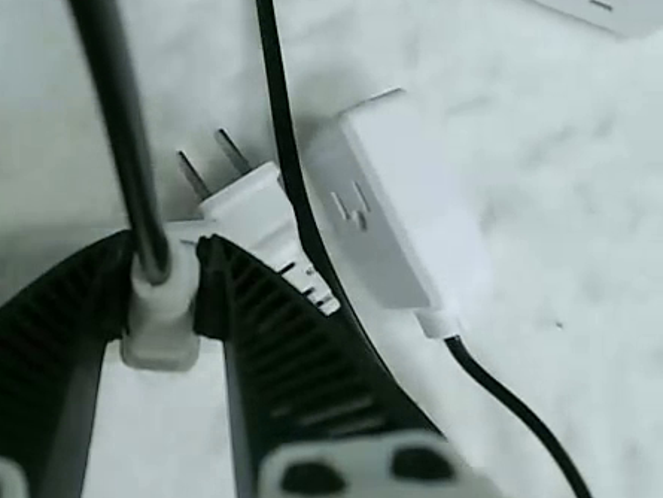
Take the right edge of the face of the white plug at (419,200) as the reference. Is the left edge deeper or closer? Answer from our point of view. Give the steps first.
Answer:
Normal (right, down, forward): (0.39, -0.10, -0.92)
Result: closer
